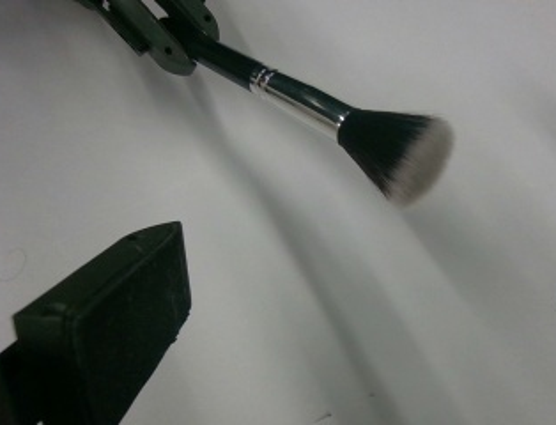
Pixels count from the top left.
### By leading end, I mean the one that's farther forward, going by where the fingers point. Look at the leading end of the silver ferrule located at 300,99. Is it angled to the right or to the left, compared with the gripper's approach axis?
to the left

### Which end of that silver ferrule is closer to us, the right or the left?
the right end

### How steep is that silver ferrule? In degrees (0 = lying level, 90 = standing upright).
13°

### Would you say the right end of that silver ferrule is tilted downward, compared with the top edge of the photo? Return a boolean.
true

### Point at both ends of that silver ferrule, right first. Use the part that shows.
346,122 and 251,76

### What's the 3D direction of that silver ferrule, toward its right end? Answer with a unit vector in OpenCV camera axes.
x=0.65, y=0.48, z=-0.59

